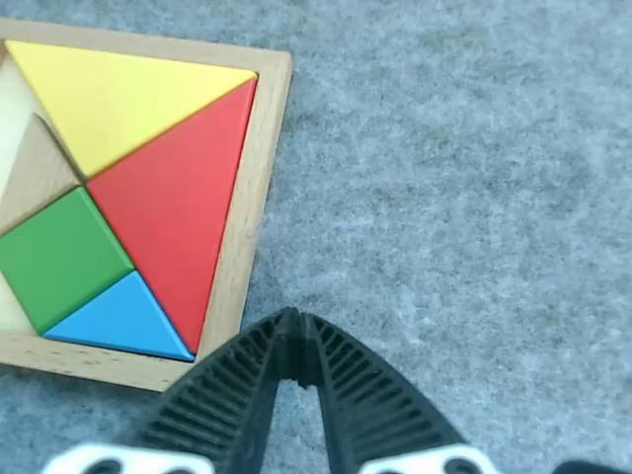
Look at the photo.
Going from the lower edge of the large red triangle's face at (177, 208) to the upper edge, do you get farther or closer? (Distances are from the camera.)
Farther
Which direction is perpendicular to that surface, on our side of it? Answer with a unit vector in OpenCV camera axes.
[-0.03, -0.24, -0.97]
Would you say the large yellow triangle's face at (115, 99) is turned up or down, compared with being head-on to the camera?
Up
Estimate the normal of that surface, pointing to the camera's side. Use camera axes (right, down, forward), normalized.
[-0.04, -0.27, -0.96]
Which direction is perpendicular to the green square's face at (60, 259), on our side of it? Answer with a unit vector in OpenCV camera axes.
[-0.05, -0.24, -0.97]
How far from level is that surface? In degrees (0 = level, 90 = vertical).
0°
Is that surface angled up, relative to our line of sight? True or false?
True
